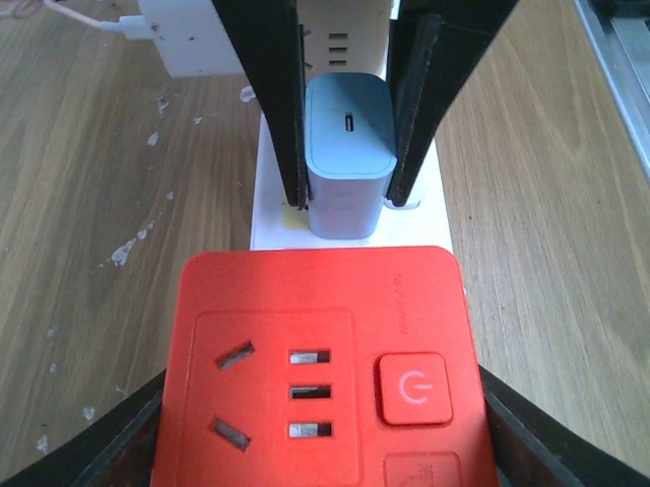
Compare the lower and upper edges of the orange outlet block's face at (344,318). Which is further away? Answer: Upper.
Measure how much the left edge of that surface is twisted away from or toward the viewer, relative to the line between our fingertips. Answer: 0 degrees.
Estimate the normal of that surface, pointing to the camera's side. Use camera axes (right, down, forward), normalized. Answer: (-0.01, -0.42, -0.91)
